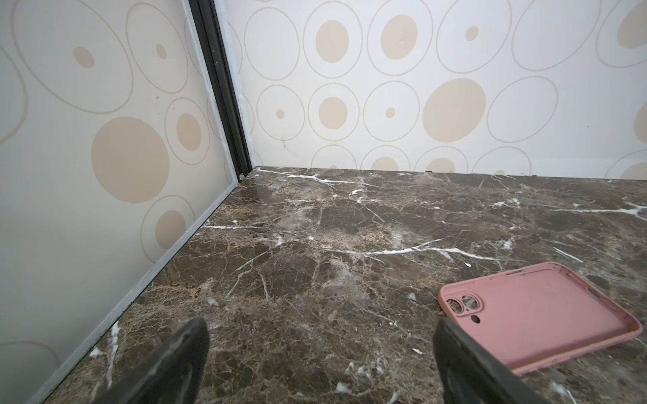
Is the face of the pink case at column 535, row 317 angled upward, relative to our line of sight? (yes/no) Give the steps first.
Normal (right, down, forward): (-0.03, -0.82, -0.57)
Result: Yes
